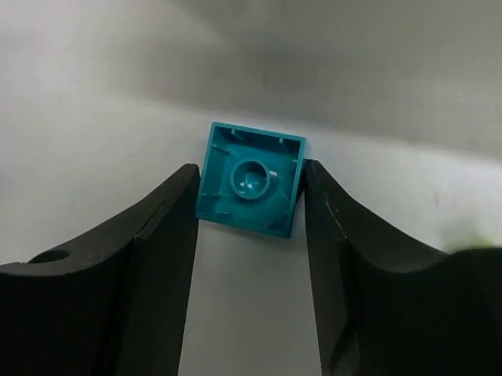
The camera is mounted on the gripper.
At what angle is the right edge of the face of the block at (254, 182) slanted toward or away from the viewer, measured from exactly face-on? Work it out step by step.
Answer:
Normal (right, down, forward): x=-0.12, y=-0.19, z=-0.97
Result: toward the viewer by 7°
